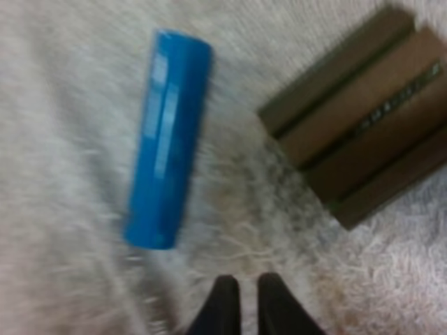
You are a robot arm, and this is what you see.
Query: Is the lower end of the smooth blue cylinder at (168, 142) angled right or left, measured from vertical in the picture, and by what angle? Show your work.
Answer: Ends: lower (150, 248); upper (186, 34)
Result: 10 degrees left.
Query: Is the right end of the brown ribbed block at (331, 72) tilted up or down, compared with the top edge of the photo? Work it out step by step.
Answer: Ends: right (408, 9); left (264, 127)
Result: Up.
